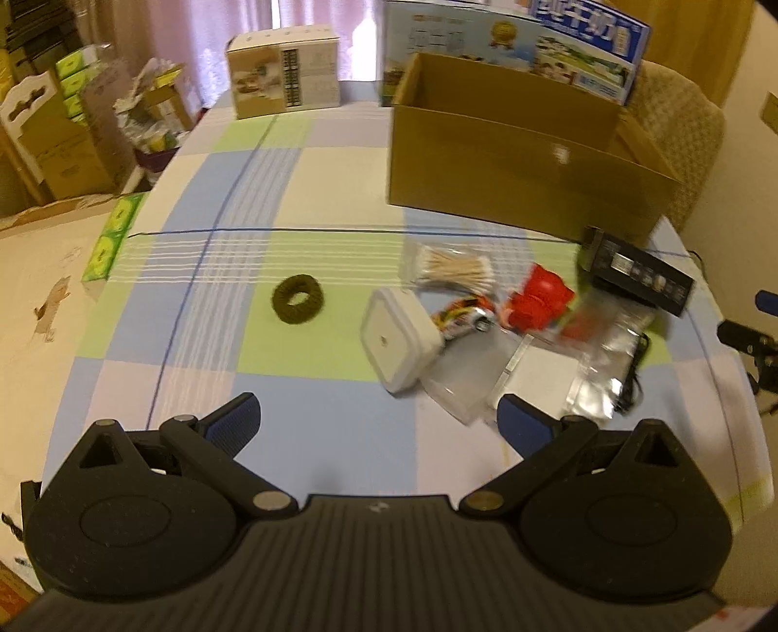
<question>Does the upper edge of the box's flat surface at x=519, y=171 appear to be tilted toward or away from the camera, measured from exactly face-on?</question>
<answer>toward the camera</answer>
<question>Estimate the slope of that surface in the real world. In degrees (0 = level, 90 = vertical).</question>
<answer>88°</answer>
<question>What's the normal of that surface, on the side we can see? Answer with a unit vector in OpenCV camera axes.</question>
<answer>(-0.15, 0.84, -0.52)</answer>
